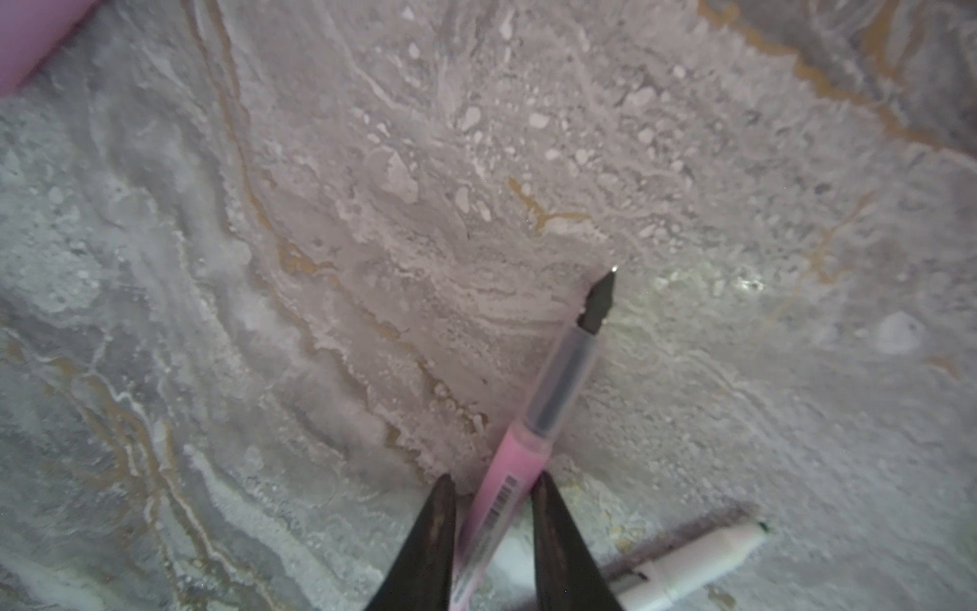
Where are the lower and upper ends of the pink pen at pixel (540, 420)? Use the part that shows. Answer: (446, 607) and (617, 268)
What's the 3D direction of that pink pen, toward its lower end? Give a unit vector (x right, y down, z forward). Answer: [-0.44, 0.89, 0.13]
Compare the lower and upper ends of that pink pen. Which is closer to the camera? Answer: upper
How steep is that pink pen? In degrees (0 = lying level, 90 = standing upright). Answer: 6°
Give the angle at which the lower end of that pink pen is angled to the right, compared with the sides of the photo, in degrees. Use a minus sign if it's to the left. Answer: -27
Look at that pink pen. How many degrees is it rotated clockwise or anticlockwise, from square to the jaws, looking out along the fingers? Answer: clockwise by 28°
